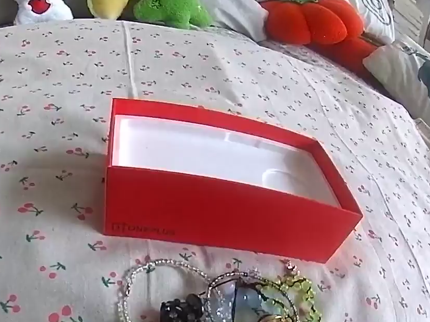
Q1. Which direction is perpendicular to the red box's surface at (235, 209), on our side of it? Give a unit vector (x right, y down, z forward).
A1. x=0.17, y=0.56, z=-0.81

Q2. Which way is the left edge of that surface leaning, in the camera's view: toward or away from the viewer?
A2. toward

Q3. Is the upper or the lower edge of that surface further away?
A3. lower

